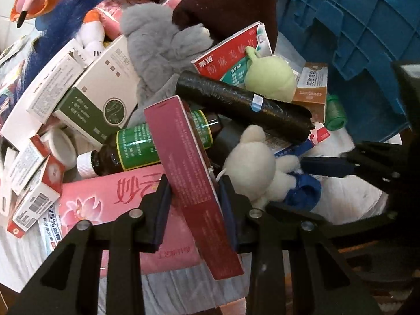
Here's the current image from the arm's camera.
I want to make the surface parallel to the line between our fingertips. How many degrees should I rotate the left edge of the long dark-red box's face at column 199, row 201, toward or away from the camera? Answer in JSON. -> {"turn": "toward", "degrees": 8}
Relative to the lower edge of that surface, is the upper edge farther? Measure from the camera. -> No
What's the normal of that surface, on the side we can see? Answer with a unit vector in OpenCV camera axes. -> (-0.04, 0.16, -0.99)
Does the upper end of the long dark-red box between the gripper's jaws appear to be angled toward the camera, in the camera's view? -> Yes
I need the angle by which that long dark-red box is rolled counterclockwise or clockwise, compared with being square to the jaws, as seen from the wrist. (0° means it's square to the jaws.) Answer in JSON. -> {"direction": "counterclockwise", "degrees": 21}
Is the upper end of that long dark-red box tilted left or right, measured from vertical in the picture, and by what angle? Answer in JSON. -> {"direction": "left", "degrees": 21}
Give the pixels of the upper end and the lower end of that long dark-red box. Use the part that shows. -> column 160, row 100 and column 228, row 279
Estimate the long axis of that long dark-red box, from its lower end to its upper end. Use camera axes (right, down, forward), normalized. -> (-0.33, -0.94, -0.13)
